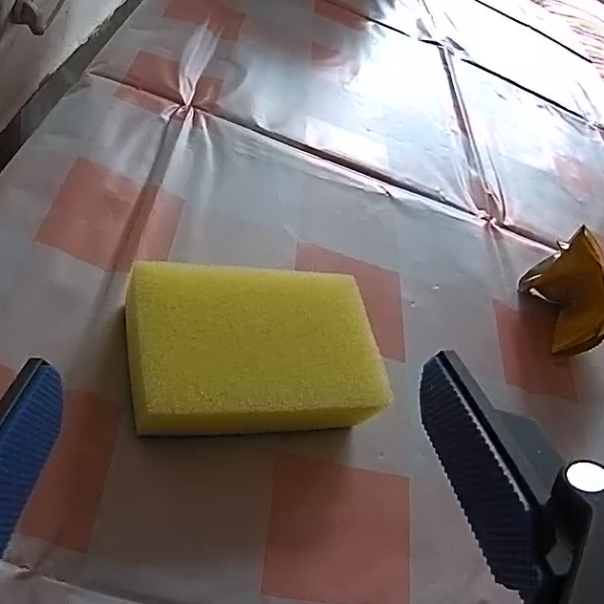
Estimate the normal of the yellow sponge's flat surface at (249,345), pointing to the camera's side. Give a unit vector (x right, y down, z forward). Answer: (0.40, -0.52, -0.75)
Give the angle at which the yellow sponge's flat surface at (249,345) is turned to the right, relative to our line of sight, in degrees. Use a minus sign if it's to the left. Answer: 22
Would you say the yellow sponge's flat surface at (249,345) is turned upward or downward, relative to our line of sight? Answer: up
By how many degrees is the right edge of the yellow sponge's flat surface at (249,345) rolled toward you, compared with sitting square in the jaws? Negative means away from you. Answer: -18
